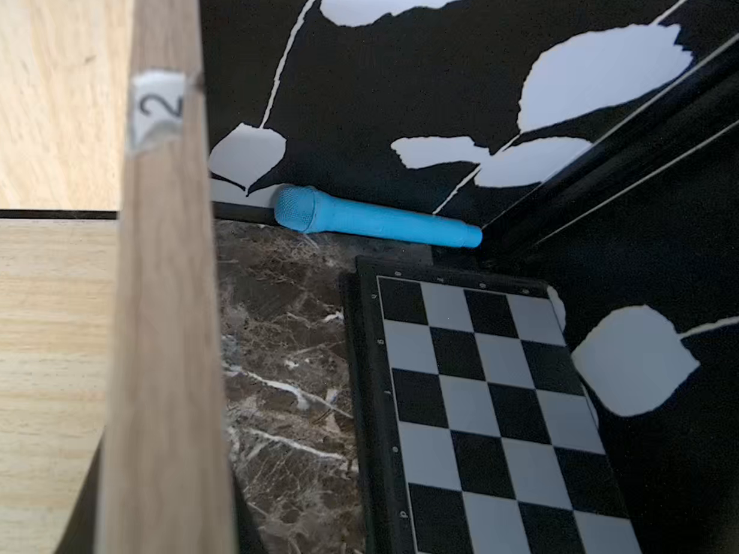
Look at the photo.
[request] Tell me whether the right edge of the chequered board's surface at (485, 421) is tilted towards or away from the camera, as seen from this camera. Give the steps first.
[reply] Normal (right, down, forward): [0.43, -0.40, -0.81]
Result: Away
